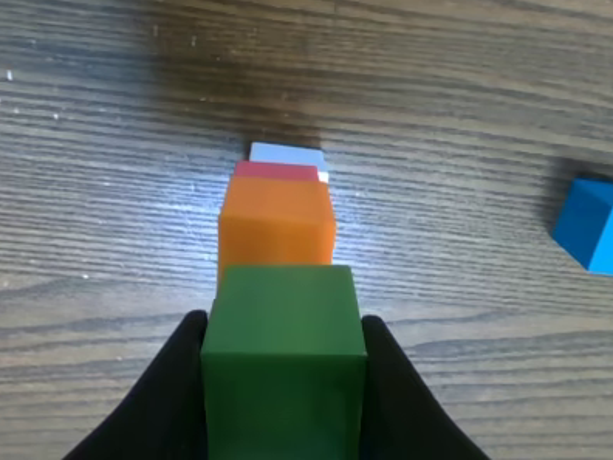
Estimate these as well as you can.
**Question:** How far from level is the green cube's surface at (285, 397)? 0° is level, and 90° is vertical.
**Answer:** 4 deg.

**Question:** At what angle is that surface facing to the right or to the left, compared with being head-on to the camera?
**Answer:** Right by 1 deg.

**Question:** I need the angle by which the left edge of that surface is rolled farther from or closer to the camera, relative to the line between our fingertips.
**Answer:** Closer by 1 deg.

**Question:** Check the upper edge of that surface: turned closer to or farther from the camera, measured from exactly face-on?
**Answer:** Closer.

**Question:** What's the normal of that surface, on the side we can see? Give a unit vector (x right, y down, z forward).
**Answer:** [0.06, 0.36, -0.93]

